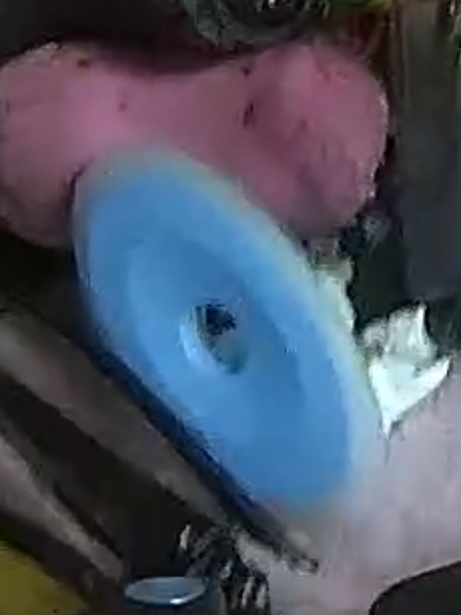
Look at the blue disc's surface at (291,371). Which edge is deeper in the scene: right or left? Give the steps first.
Normal (right, down, forward): x=-0.40, y=0.12, z=-0.91
Result: The left edge
